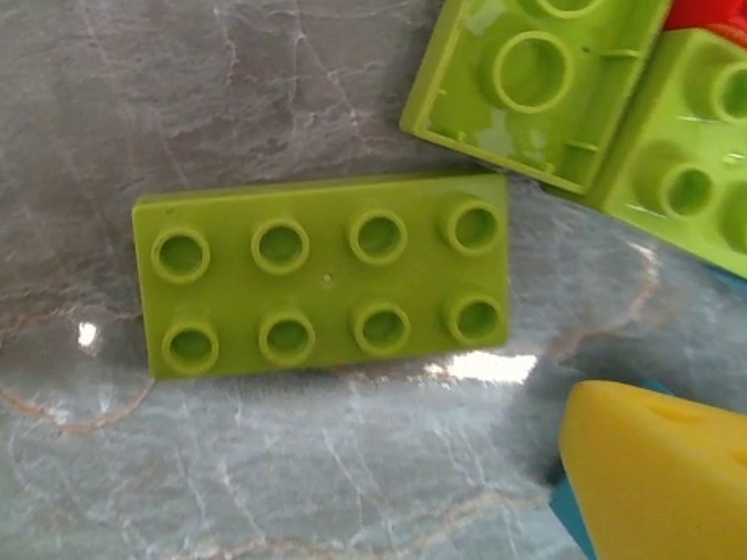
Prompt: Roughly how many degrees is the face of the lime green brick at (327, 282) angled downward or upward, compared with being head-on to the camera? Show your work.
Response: Normal (right, down, forward): x=0.24, y=0.27, z=-0.93
Result: 16° down

